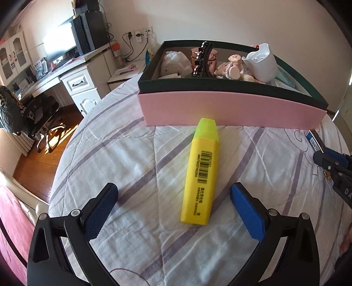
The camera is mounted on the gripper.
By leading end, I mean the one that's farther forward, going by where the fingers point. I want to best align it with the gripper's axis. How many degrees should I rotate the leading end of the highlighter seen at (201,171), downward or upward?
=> Turn it downward by 46 deg.
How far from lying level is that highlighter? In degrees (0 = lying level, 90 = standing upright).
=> 7 deg.
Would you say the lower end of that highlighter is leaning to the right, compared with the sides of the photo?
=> No.
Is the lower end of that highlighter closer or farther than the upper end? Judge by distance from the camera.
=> Closer.
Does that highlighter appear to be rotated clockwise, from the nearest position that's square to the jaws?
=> Yes.
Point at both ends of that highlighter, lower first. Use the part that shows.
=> (191,224) and (207,118)
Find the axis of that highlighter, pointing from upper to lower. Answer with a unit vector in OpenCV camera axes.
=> (-0.20, 0.85, -0.49)
